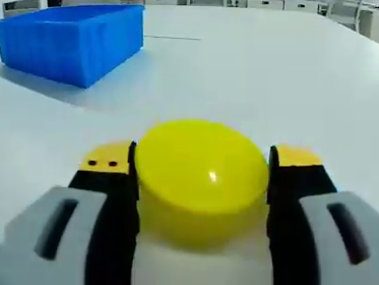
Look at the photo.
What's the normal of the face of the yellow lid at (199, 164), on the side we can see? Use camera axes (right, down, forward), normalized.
x=0.08, y=-0.65, z=-0.75
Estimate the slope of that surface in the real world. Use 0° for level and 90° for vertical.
9°
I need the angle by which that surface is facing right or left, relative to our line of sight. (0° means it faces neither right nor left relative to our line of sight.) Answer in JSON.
{"direction": "right", "degrees": 8}
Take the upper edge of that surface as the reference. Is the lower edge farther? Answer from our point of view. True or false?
false
